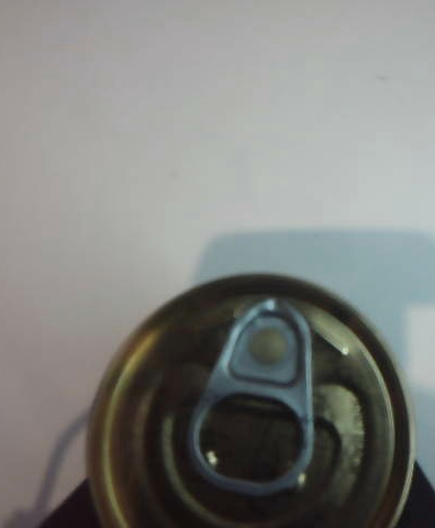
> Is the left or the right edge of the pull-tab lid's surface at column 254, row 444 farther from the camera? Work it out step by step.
Normal (right, down, forward): [-0.21, -0.29, -0.93]
Result: left
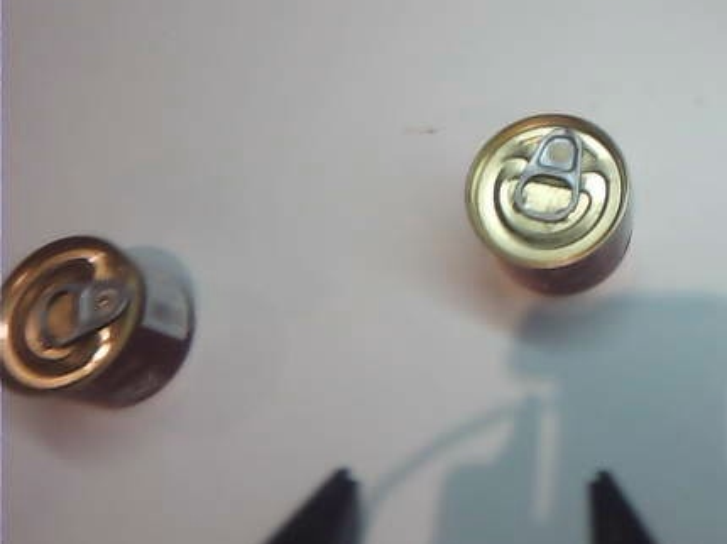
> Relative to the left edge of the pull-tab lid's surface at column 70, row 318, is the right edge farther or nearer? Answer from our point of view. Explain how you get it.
Normal (right, down, forward): [-0.34, -0.31, -0.89]
Result: nearer
